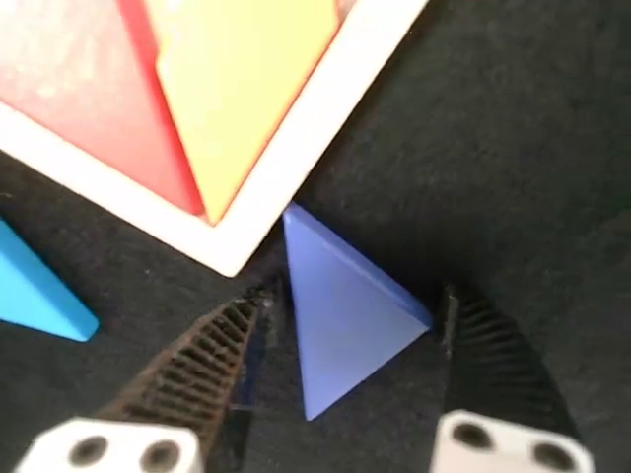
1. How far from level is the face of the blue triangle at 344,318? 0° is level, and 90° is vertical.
0 degrees.
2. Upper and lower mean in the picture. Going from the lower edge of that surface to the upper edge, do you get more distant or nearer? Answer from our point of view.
Nearer.
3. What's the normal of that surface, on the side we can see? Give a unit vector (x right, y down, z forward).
[-0.03, 0.47, -0.88]
